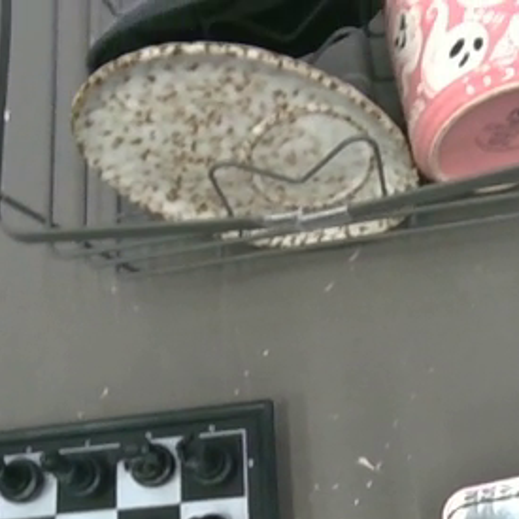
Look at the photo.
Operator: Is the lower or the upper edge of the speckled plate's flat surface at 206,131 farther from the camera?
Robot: Lower.
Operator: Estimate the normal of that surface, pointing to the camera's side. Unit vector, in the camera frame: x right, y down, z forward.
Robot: x=0.03, y=0.75, z=-0.66
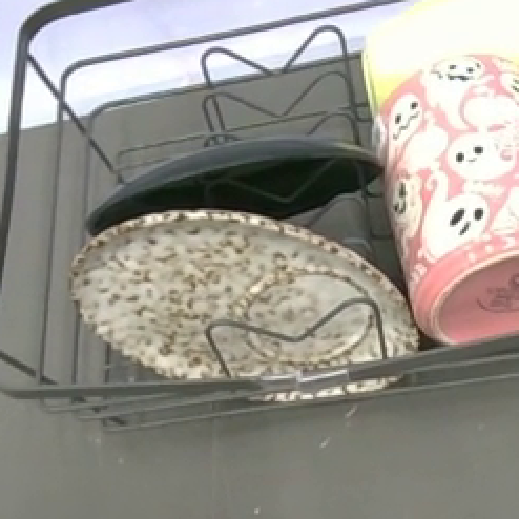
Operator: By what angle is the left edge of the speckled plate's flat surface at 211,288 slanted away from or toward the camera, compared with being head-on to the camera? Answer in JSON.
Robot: {"direction": "none", "degrees": 0}
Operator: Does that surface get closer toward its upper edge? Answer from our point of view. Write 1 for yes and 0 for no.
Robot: 1
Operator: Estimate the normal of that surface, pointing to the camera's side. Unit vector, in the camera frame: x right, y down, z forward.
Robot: x=0.04, y=0.64, z=-0.77
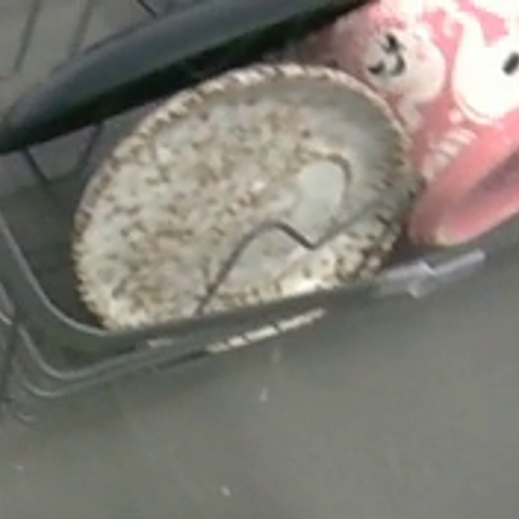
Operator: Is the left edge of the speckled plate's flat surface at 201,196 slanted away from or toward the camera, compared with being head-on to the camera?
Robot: Toward.
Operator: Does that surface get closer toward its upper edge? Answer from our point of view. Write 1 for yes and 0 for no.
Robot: 1
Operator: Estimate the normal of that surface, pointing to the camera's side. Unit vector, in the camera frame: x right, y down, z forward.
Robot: x=0.60, y=0.63, z=-0.48
